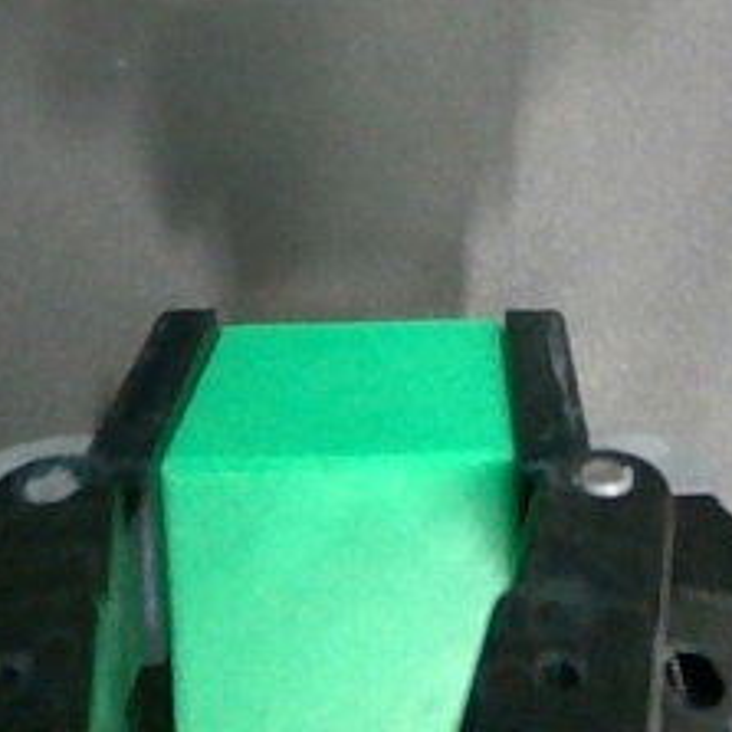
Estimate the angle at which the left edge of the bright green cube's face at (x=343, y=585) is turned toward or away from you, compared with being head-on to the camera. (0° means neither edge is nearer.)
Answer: toward by 1 deg
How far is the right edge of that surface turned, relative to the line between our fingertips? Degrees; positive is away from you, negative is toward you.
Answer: 5
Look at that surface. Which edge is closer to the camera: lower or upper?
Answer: upper
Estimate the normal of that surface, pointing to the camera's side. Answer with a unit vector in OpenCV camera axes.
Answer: (0.02, 0.38, -0.92)
